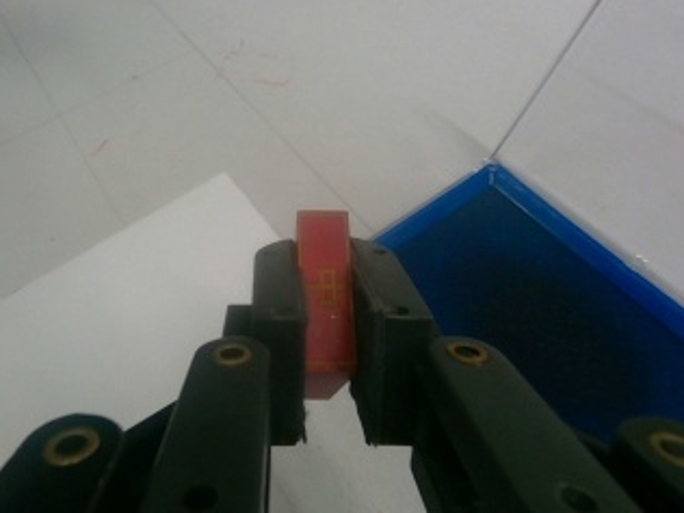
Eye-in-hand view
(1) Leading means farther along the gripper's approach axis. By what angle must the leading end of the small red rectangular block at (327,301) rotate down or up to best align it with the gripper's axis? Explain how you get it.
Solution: Ends: upper (319,210); lower (335,397)
Axis, lower to upper (right, down, forward): [-0.09, -0.89, 0.45]
Fingers: [-0.13, -0.30, 0.94]
Result: Turn it down by 45°
